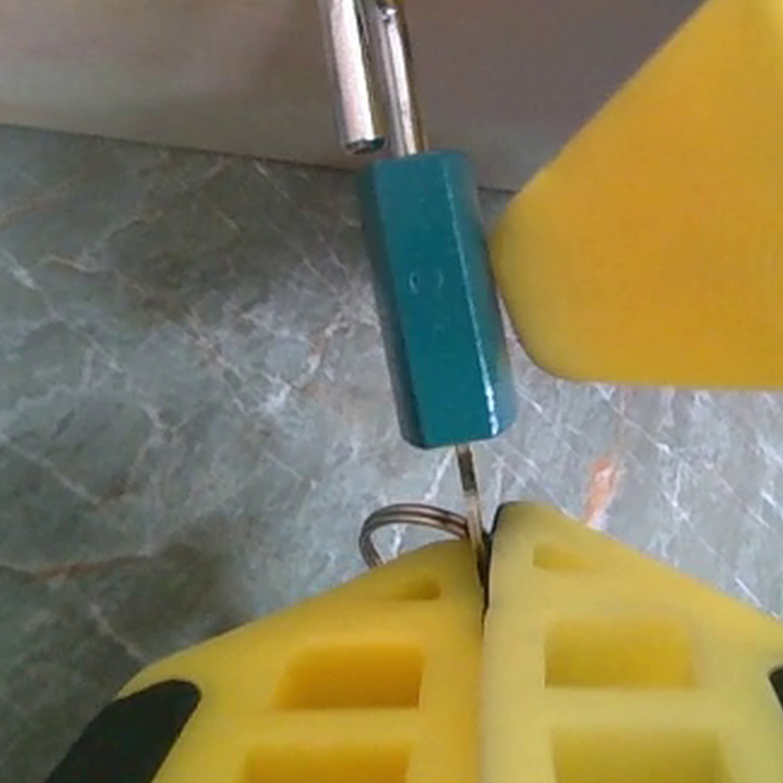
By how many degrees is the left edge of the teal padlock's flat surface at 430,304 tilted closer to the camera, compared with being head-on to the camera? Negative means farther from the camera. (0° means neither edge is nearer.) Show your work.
Normal (right, down, forward): x=-0.14, y=0.11, z=-0.98
Result: -6
